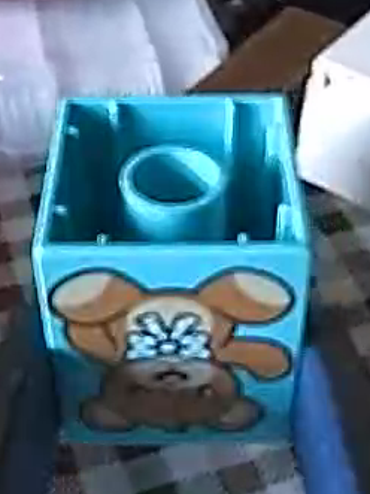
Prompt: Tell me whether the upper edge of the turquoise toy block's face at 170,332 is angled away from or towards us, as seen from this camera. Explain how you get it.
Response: Normal (right, down, forward): [0.02, 0.65, -0.76]
Result: towards us

